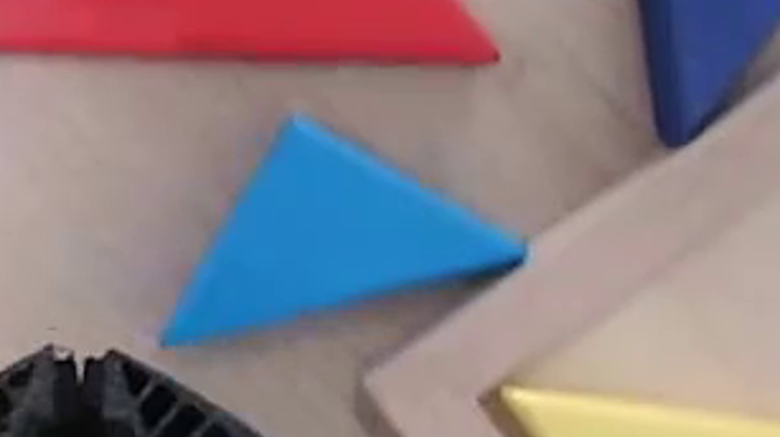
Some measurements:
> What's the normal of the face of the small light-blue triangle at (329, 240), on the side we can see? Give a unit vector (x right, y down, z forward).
x=0.13, y=0.09, z=-0.99
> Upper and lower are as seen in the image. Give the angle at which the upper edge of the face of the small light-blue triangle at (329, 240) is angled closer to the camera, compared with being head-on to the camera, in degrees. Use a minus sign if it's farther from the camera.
6
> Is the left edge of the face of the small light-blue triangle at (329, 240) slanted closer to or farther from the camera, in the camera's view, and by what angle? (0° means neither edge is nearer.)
4 deg closer to the camera
